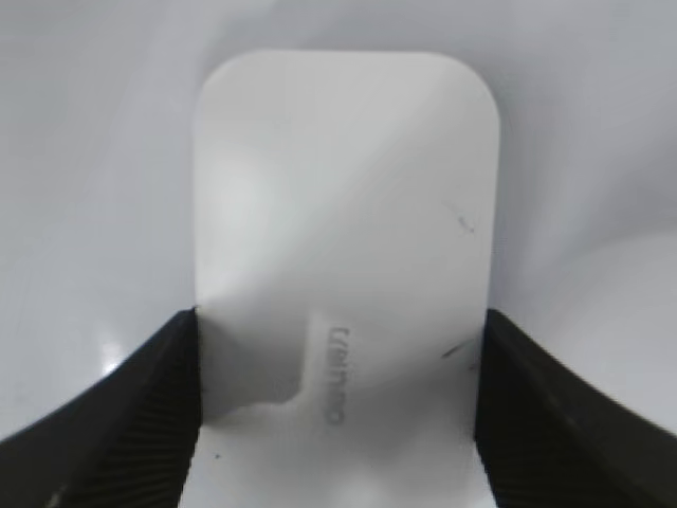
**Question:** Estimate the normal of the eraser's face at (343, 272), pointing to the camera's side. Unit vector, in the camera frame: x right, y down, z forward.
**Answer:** [-0.06, 0.18, -0.98]

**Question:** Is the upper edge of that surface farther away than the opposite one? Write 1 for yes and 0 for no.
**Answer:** 0

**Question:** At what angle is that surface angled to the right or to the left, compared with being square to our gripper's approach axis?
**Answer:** 5 deg left

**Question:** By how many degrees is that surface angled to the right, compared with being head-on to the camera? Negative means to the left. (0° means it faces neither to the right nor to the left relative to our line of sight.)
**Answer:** -3

